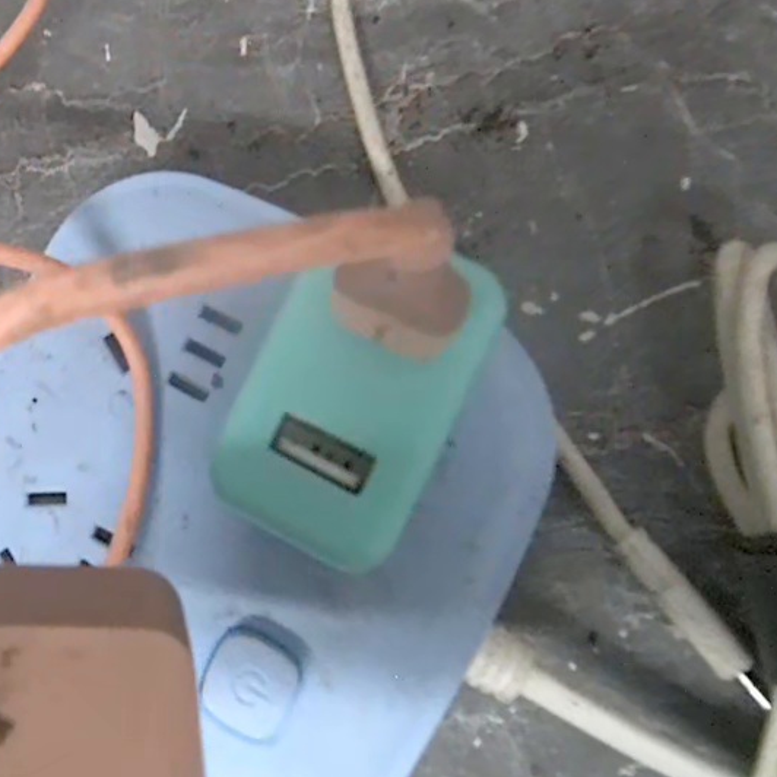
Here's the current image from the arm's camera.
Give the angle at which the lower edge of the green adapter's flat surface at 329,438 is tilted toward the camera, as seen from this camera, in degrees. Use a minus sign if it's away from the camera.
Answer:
3
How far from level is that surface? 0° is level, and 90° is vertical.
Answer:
6°
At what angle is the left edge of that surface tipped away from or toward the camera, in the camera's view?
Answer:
Away by 4°
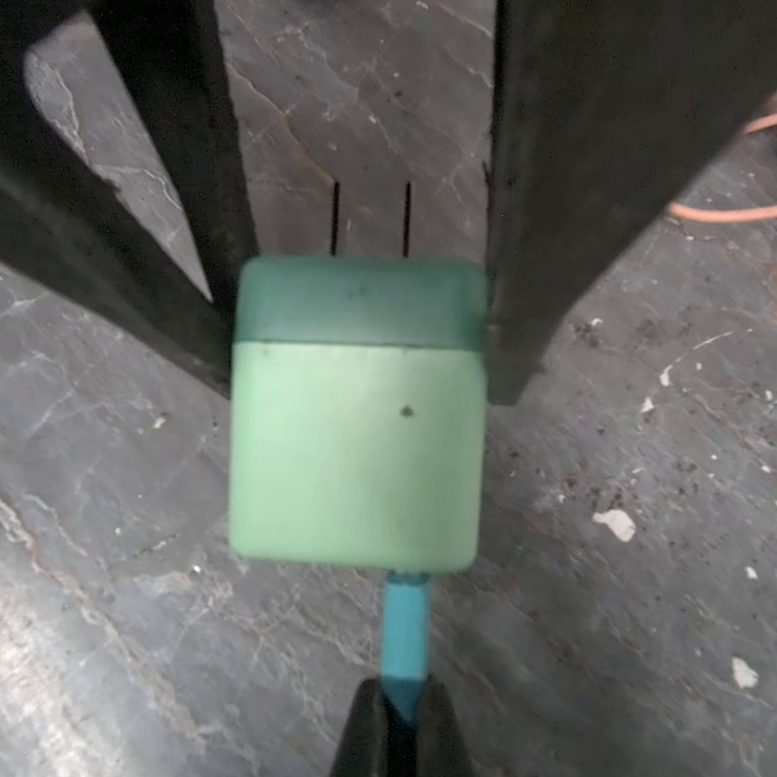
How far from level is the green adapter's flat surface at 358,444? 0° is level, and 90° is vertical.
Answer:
24°
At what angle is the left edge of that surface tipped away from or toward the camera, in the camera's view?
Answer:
Away by 6°
